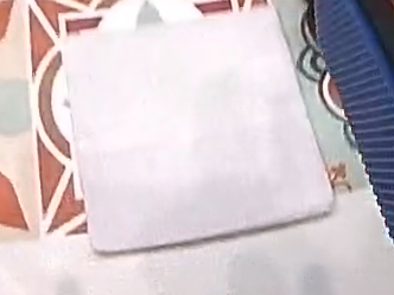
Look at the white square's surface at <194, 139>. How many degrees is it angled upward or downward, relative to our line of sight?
18 deg upward.
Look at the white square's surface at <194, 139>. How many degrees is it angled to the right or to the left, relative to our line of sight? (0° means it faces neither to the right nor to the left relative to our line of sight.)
3 deg to the right.
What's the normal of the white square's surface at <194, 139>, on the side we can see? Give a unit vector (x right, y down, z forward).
[0.05, -0.30, -0.95]
